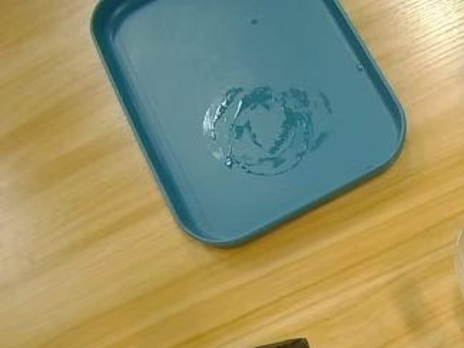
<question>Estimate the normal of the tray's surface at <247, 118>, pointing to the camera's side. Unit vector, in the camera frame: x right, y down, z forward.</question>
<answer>x=-0.44, y=-0.48, z=-0.76</answer>
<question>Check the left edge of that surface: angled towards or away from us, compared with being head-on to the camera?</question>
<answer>Away from us</answer>
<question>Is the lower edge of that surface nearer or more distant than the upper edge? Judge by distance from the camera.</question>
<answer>Nearer</answer>
